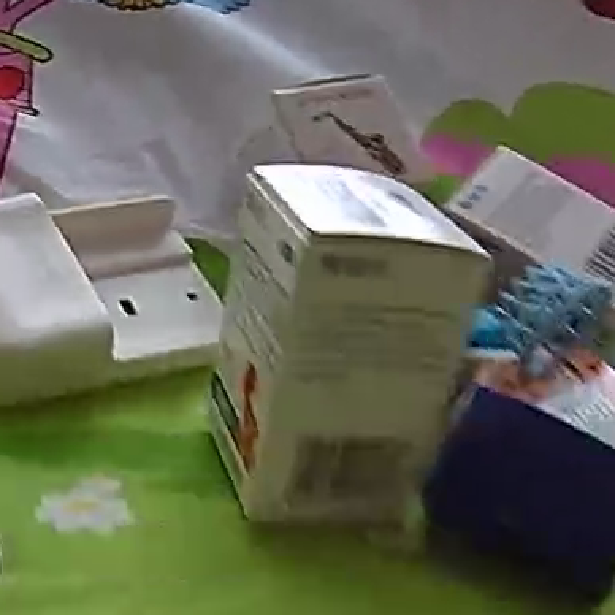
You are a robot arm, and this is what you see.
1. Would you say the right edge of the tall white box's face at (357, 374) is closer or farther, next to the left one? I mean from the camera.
Farther
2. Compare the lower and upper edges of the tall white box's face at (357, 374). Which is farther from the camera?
Lower
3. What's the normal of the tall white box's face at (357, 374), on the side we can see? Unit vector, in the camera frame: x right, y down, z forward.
(0.30, 0.42, -0.86)
